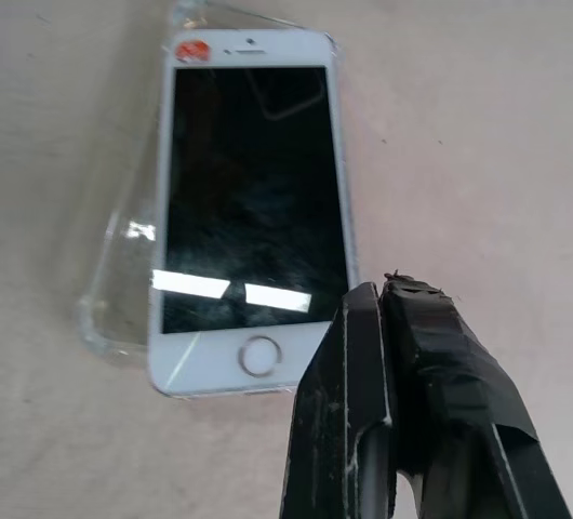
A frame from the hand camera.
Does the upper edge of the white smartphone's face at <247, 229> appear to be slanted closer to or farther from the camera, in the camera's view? farther
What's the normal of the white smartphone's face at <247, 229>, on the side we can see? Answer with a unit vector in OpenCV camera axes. [0.07, -0.29, -0.95]
